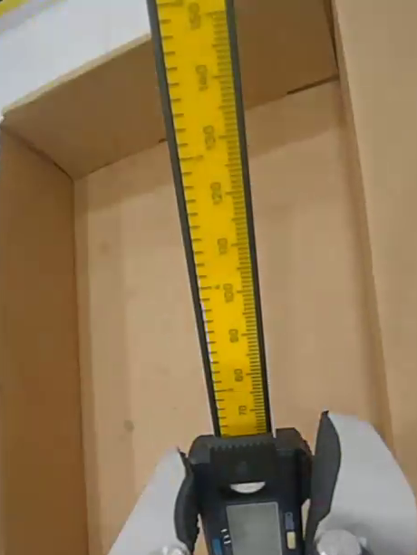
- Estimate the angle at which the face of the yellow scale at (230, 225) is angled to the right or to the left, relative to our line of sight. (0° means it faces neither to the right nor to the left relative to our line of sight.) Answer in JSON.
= {"direction": "left", "degrees": 1}
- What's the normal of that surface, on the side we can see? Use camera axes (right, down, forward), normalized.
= x=-0.06, y=0.15, z=-0.99
